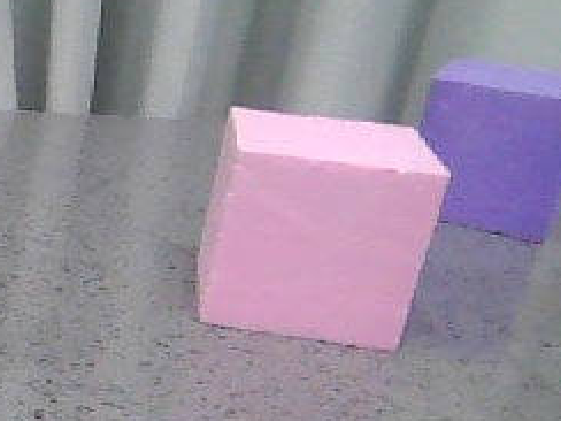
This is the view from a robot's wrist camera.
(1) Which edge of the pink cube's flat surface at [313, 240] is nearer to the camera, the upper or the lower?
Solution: upper
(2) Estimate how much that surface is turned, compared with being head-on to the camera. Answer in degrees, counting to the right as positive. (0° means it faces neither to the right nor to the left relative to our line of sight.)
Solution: 5
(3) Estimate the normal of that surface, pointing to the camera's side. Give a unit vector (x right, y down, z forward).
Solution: (0.06, 0.30, -0.95)
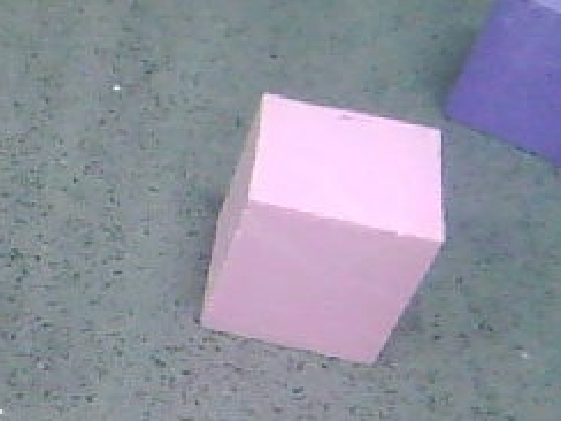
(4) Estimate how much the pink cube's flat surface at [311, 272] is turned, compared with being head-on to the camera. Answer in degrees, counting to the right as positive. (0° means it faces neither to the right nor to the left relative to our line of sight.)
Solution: -4
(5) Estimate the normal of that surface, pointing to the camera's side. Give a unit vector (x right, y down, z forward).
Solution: (-0.07, 0.62, -0.79)
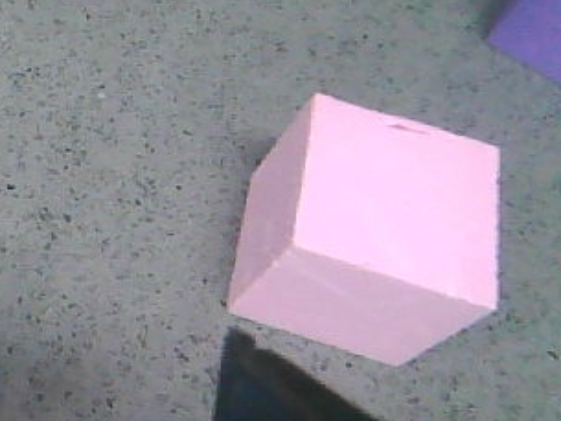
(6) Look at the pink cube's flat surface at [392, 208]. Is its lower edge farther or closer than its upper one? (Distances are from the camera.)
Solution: closer
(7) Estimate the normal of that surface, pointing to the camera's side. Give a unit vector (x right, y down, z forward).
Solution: (0.36, -0.45, -0.81)
